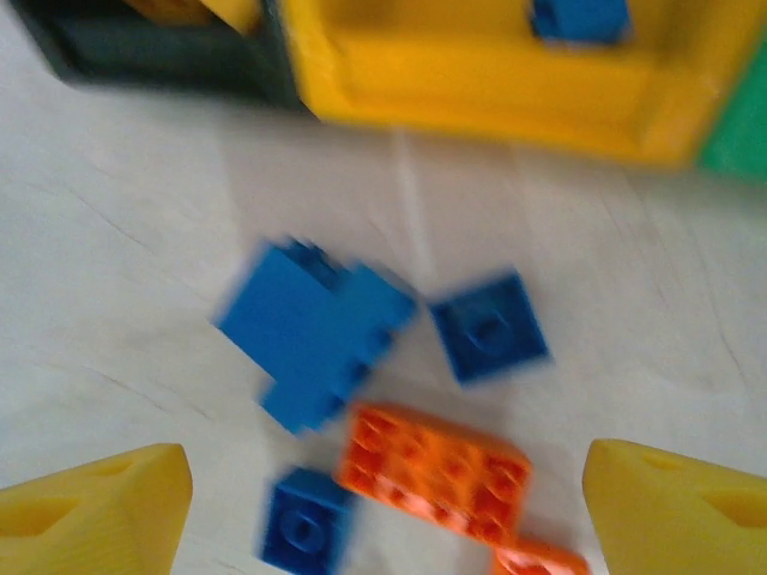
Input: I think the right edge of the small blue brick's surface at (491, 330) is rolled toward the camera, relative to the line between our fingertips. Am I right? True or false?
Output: True
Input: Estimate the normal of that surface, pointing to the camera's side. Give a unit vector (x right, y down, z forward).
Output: (-0.29, 0.05, -0.96)
